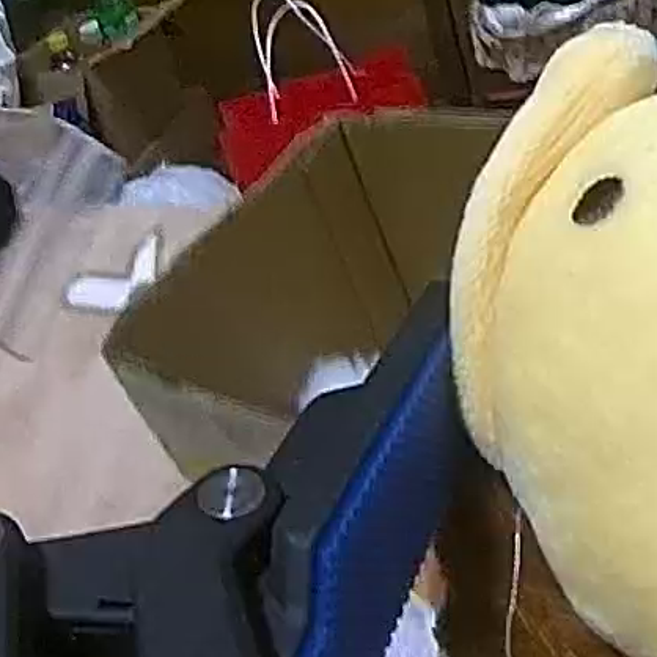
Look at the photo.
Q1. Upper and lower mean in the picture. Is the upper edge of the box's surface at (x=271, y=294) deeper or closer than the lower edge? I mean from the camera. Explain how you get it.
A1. Normal (right, down, forward): (0.75, 0.14, -0.65)
Result: Closer.

